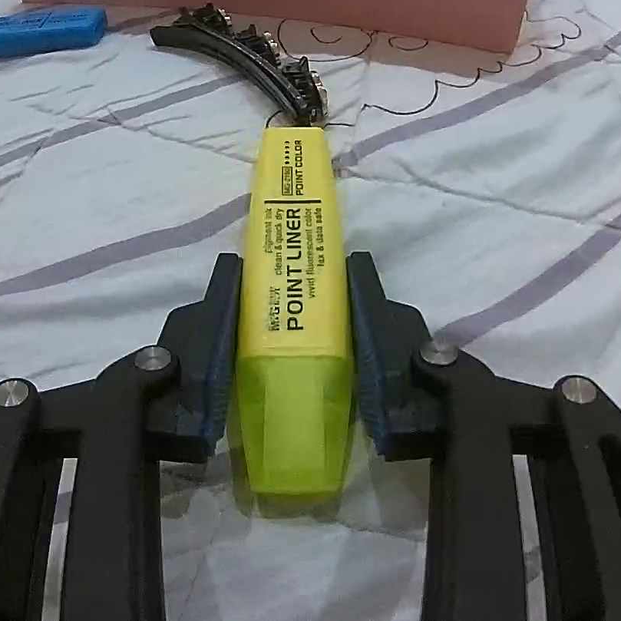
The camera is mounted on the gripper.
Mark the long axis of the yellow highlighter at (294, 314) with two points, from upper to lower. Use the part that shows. (296, 127) and (292, 498)
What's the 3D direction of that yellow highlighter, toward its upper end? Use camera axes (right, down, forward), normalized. [-0.01, -0.90, 0.43]
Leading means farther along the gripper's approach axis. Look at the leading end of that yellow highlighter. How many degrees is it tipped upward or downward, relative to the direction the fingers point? 31 degrees up
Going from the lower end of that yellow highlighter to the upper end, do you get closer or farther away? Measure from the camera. farther away
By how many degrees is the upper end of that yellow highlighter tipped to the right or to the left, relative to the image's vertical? 1 degree right
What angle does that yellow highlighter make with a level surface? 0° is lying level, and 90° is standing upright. 1 degree
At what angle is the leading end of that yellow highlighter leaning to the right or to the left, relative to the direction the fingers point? 1 degree right
